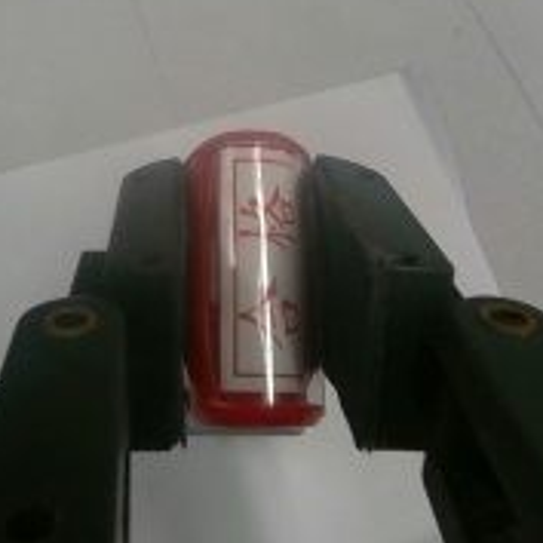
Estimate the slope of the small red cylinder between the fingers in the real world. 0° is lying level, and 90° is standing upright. 1 degree
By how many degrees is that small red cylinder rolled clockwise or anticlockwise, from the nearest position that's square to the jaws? 1 degree anticlockwise
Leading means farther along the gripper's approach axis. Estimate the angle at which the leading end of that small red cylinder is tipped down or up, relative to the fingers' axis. 50 degrees up
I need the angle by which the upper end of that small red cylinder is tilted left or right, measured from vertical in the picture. 3 degrees left
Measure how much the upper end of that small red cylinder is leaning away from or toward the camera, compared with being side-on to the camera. 14 degrees away
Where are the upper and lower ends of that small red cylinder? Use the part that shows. (243,132) and (256,427)
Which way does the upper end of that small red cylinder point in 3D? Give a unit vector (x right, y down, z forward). [-0.05, -0.97, 0.24]
